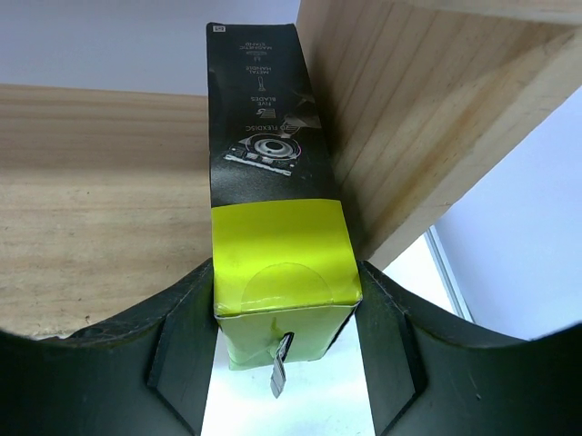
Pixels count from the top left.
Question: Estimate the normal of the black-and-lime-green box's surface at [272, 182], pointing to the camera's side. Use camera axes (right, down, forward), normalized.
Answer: [0.09, -0.52, -0.85]

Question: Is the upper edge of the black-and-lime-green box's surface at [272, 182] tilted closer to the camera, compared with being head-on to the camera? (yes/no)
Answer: No

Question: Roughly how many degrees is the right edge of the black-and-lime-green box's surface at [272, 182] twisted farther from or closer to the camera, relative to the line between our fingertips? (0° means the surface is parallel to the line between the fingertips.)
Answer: Farther by 5°

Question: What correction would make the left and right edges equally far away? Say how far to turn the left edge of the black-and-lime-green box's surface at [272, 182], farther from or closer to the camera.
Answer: Turn it farther from the camera by 4°

